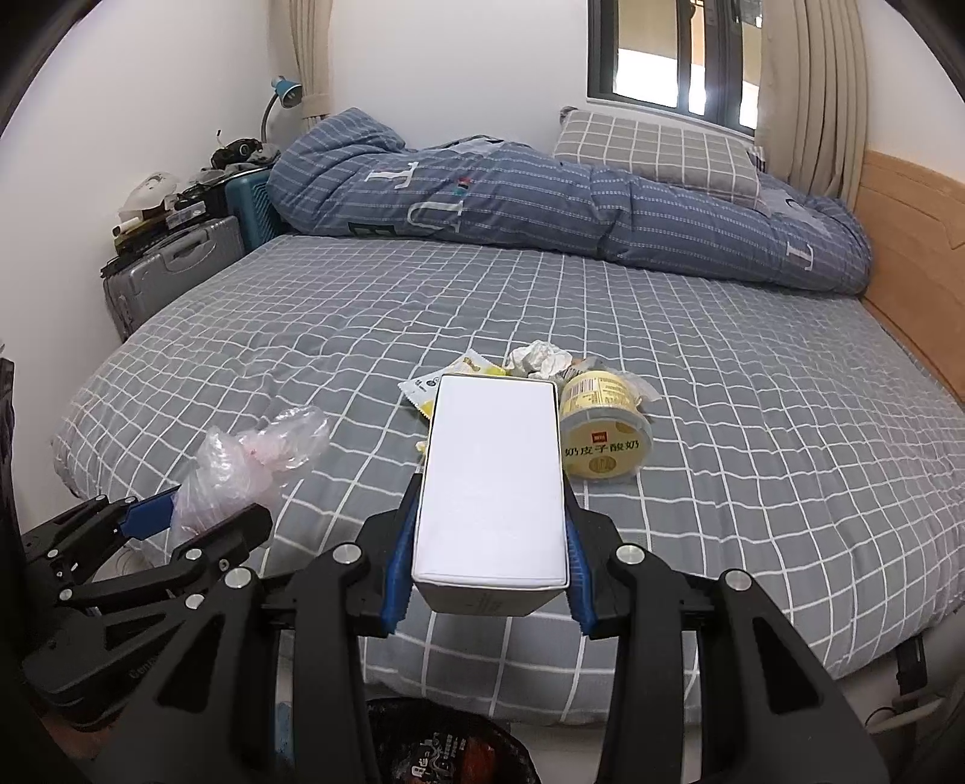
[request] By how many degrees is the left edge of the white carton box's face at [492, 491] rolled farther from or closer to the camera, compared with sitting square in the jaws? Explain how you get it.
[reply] Normal (right, down, forward): (0.04, -0.64, -0.77)
Line between the fingertips: (1.00, 0.00, -0.02)
Result: 3° closer to the camera
